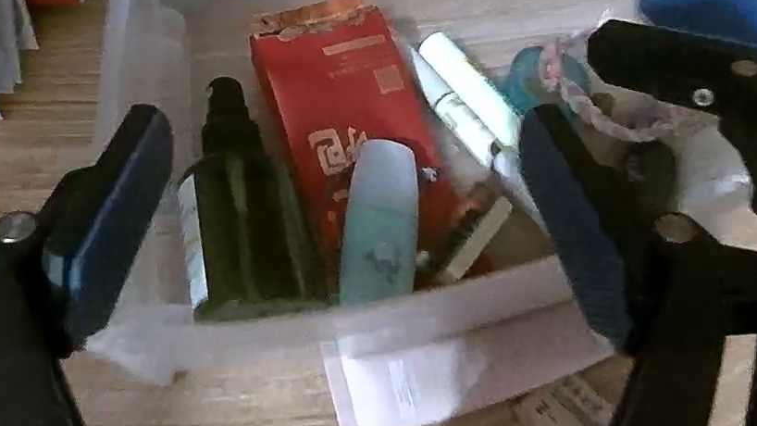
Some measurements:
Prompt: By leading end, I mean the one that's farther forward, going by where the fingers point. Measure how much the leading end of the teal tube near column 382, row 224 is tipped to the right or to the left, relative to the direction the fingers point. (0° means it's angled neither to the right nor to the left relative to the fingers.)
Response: 7° right.

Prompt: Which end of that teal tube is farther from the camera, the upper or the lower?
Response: Upper.

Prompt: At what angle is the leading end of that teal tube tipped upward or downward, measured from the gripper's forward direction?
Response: 20° up.

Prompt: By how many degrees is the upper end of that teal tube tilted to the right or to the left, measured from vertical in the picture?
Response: 4° right.

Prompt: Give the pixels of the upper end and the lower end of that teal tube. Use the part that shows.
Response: column 388, row 138 and column 375, row 309

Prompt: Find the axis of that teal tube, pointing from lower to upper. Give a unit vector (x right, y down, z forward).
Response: x=0.06, y=-0.86, z=0.50

